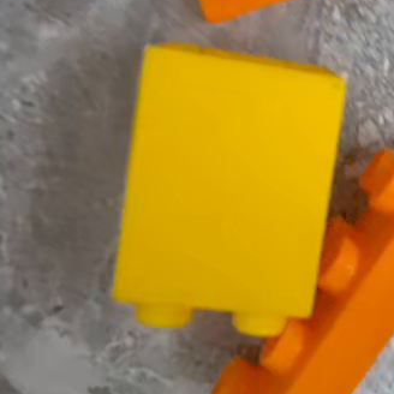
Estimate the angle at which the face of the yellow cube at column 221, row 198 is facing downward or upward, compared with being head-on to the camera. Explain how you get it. Normal (right, down, forward): [-0.05, 0.22, -0.98]
Result: Downward by 13°.
